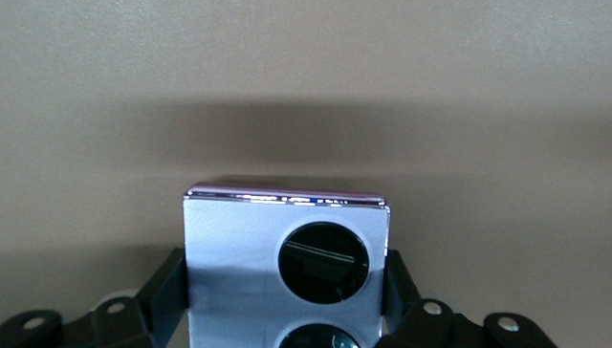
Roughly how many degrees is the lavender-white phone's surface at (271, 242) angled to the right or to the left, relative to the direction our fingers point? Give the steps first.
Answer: Normal (right, down, forward): x=-0.06, y=0.23, z=-0.97
Fingers: x=0.01, y=-0.22, z=0.97
Result: To the left by 3 degrees.
